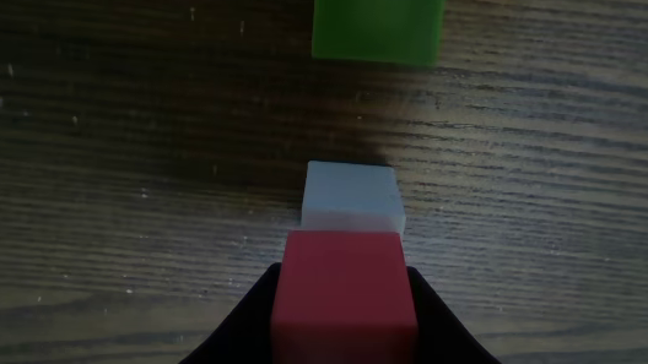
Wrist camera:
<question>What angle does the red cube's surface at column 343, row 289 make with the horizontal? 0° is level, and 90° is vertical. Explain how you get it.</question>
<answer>Normal (right, down, forward): (0.02, -0.84, -0.55)
Up: (-0.02, 0.48, -0.88)
Result: 86 degrees</answer>
